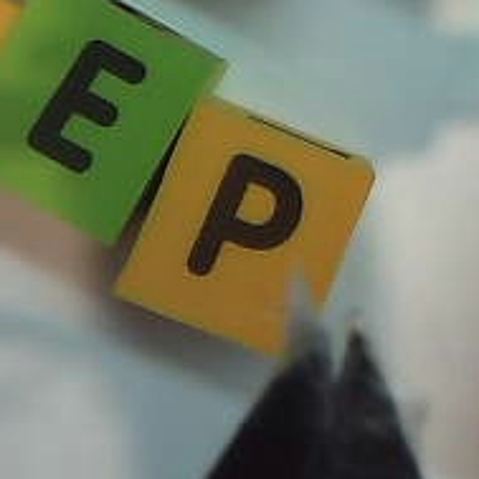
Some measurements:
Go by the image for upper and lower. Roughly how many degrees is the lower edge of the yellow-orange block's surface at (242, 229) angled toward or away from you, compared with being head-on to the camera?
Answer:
away from me by 7°
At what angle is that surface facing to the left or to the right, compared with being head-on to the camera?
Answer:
to the left by 3°
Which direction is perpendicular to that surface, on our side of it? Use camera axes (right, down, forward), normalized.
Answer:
[-0.05, 0.13, -0.99]
